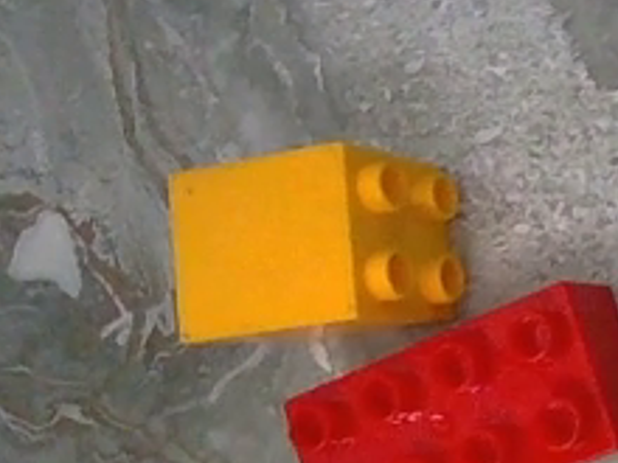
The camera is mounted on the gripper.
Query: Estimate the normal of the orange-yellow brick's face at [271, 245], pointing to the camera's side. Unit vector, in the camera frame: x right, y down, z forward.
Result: x=-0.63, y=-0.08, z=-0.77
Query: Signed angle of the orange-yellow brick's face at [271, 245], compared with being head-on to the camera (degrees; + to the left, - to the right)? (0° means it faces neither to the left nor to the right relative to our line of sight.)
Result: 41
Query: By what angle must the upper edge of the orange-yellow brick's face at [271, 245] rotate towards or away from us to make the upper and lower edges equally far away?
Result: turn it towards us by 5°
